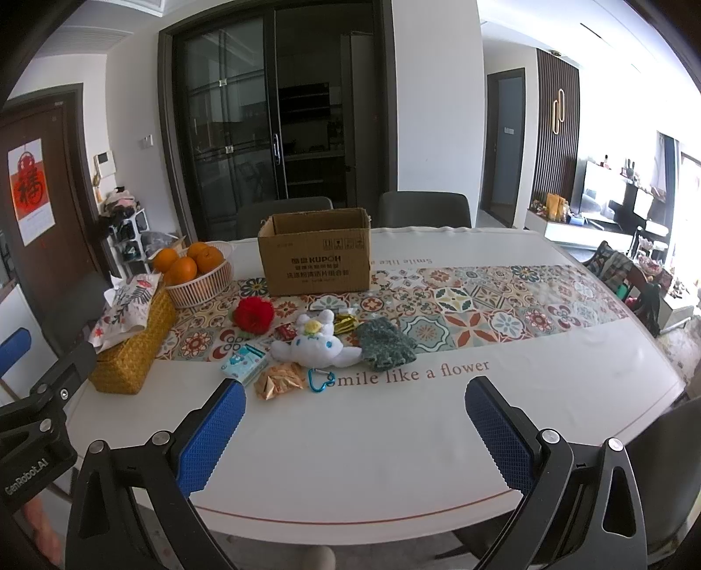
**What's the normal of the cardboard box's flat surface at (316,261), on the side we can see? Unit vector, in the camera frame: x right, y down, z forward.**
(0.03, 0.56, -0.83)

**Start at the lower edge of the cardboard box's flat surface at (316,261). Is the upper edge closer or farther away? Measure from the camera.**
closer

